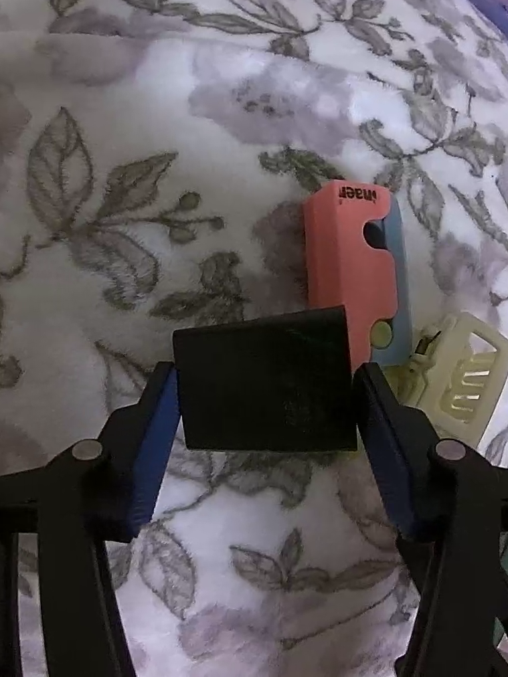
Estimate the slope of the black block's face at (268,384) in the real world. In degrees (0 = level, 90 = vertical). 34°
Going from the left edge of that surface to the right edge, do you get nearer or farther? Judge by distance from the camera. Nearer
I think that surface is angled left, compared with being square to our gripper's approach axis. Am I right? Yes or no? Yes
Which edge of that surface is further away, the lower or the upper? The lower edge
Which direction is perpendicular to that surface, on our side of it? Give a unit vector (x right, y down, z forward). [-0.26, 0.07, -0.96]
